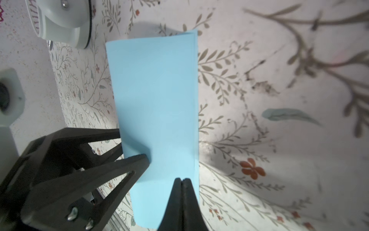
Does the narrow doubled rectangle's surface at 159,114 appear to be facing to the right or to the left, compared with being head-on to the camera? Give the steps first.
Normal (right, down, forward): [-0.28, 0.26, -0.93]
Result: to the left
